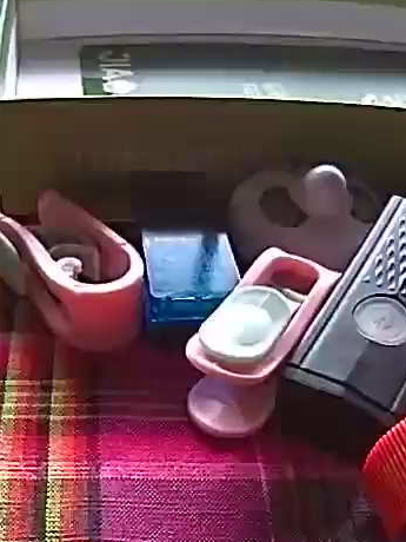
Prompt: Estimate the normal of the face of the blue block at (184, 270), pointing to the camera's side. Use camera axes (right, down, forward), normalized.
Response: x=0.10, y=-0.77, z=-0.62

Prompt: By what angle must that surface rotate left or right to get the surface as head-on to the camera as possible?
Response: turn it left by 8 deg

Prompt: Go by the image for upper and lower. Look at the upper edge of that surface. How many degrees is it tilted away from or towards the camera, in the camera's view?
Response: away from the camera by 51 deg

